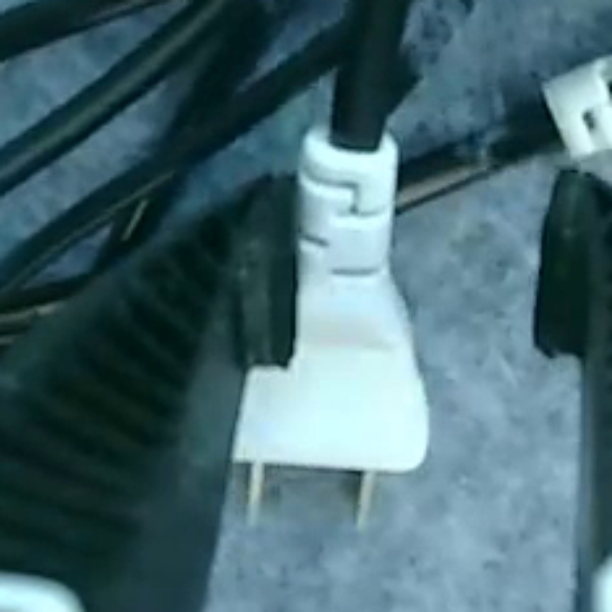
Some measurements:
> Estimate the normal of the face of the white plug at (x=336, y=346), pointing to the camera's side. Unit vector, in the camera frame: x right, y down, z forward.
(-0.07, 0.60, -0.80)
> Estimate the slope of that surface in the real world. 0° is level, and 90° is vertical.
16 deg
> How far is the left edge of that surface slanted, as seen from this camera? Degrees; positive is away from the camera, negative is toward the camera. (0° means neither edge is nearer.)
3
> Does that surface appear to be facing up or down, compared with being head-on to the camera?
down
